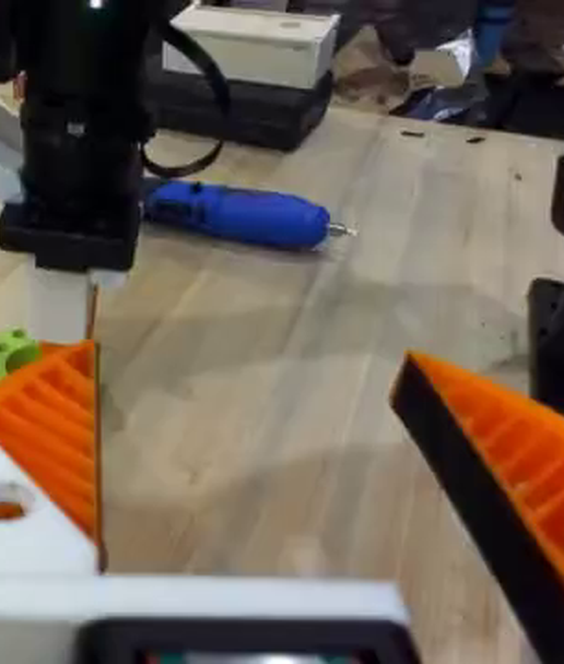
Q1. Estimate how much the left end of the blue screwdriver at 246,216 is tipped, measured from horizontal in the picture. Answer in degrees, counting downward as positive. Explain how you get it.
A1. Ends: left 144,197; right 353,236
Result: -10

